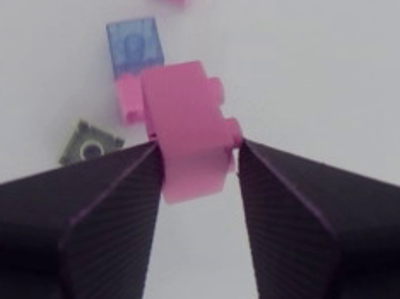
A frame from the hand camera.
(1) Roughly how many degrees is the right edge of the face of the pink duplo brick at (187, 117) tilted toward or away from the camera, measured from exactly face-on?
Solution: toward by 4 degrees
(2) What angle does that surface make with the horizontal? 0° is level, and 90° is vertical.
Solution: 11 degrees
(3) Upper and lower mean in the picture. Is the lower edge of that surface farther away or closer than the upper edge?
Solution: closer
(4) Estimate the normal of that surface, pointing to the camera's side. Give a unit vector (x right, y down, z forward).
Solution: [-0.04, -0.22, -0.97]
